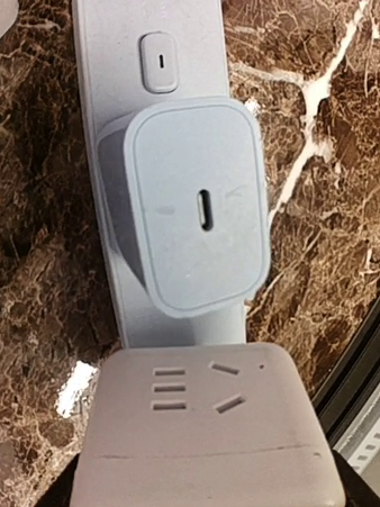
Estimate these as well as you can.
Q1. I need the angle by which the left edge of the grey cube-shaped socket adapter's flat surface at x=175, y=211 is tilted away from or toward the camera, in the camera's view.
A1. Toward the camera by 14°

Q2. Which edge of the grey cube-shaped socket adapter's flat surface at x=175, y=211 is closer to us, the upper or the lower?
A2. The upper edge

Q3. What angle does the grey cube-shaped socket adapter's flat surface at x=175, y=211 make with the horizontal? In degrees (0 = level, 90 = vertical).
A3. 7°

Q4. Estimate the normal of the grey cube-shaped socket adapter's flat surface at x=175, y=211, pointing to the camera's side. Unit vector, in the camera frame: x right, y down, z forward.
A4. [0.27, 0.25, -0.93]

